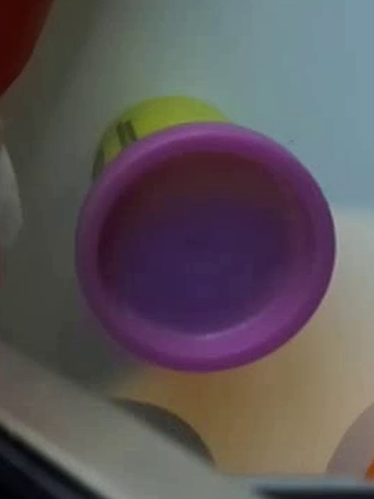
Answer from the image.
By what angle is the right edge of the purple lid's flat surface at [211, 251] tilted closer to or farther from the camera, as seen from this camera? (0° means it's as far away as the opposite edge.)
9 degrees farther

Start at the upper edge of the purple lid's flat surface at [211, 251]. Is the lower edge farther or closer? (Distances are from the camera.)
farther

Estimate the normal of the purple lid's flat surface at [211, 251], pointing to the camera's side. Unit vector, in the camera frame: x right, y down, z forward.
(0.12, 0.34, -0.93)

